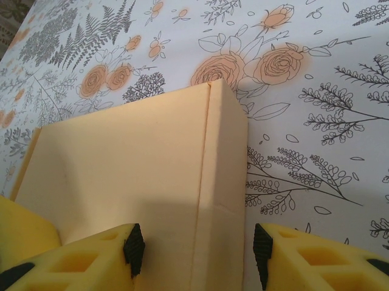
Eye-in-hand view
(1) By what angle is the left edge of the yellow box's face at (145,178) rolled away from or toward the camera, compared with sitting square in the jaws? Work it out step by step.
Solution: Normal (right, down, forward): x=-0.48, y=-0.32, z=-0.82
Line between the fingertips: x=1.00, y=-0.02, z=-0.01
Result: 28 degrees away from the camera.
